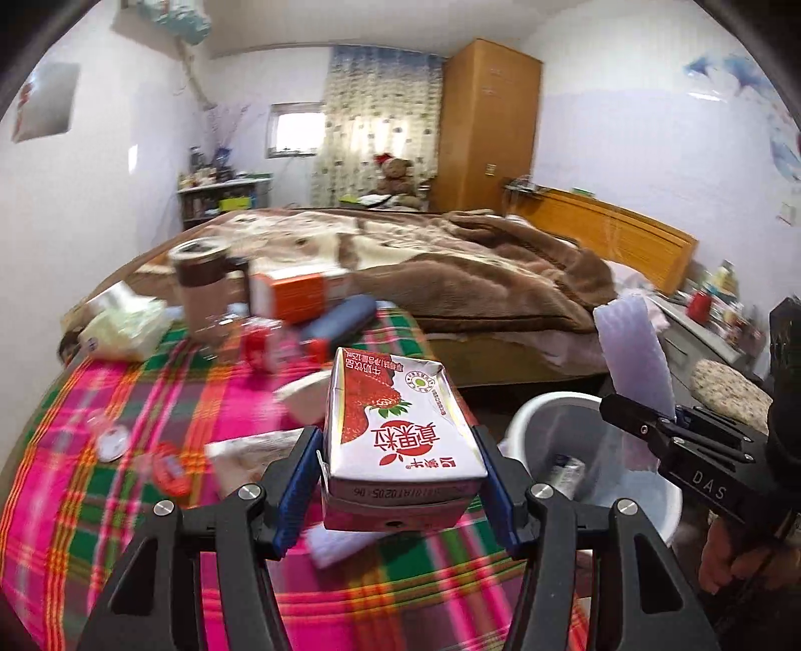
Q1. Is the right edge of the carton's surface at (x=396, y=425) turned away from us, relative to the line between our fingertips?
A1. yes

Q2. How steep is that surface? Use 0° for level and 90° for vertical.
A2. 4 degrees

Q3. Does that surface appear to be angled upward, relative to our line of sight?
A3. yes

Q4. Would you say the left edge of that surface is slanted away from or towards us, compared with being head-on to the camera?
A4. towards

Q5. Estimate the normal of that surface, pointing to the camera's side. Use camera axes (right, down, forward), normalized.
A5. (0.17, -0.88, -0.45)

